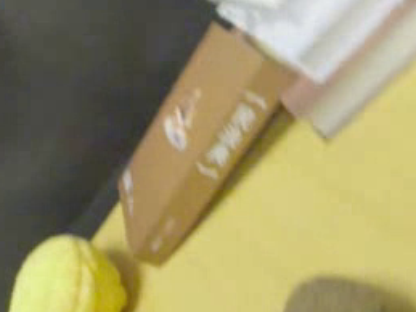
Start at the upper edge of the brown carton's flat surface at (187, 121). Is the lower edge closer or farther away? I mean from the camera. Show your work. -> Normal (right, down, forward): [-0.83, -0.37, -0.41]
Result: closer
